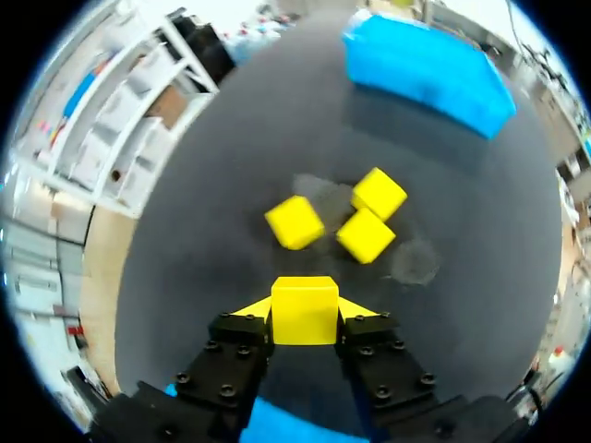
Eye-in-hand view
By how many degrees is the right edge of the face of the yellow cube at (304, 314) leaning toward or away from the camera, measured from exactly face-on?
toward by 3°

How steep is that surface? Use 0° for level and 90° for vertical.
8°

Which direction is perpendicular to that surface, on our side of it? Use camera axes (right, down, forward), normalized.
x=-0.09, y=-0.17, z=-0.98

